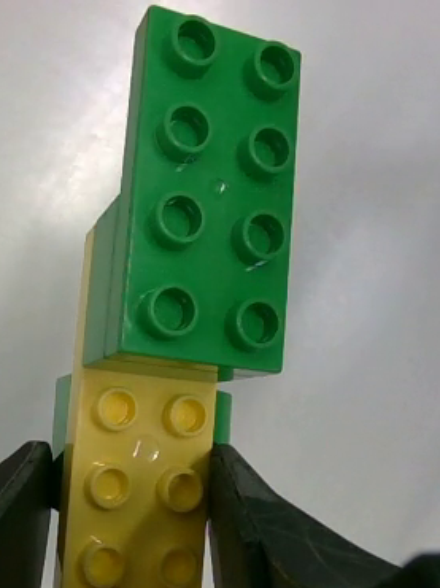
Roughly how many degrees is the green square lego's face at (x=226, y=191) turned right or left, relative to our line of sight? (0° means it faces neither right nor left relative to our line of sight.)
24° right
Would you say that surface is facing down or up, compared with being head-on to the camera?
up
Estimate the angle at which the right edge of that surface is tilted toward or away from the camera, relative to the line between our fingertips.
17° away
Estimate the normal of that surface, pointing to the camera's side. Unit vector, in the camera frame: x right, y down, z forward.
(0.38, -0.17, -0.91)
